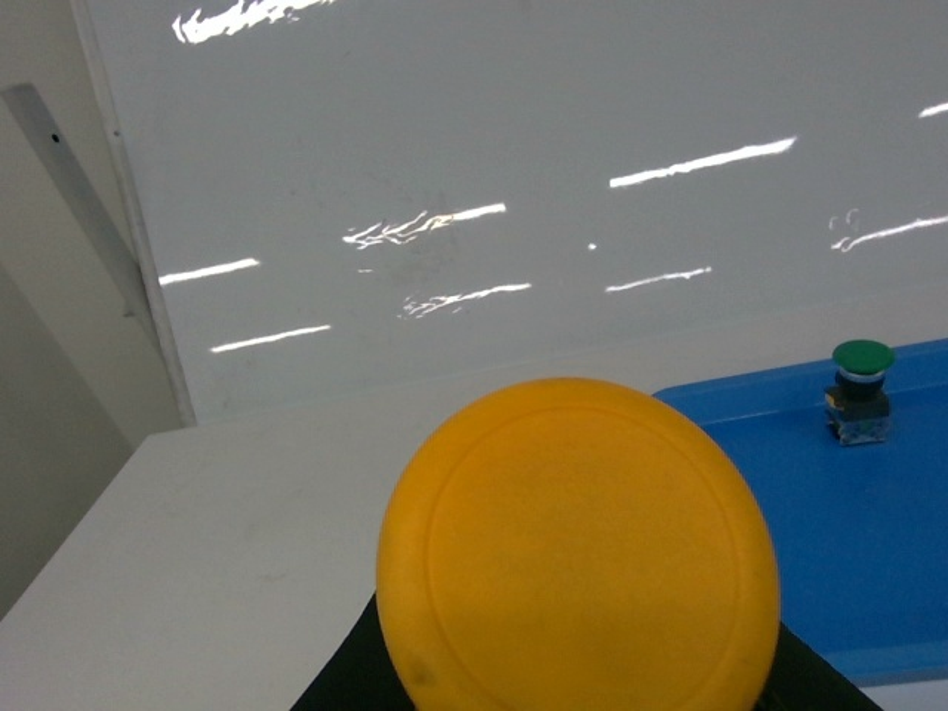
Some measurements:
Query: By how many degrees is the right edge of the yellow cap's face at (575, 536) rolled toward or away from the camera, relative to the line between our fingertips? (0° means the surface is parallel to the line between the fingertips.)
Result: Toward by 3°.
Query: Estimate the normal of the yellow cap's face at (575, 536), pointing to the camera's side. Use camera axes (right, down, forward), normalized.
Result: [-0.09, -0.28, -0.96]
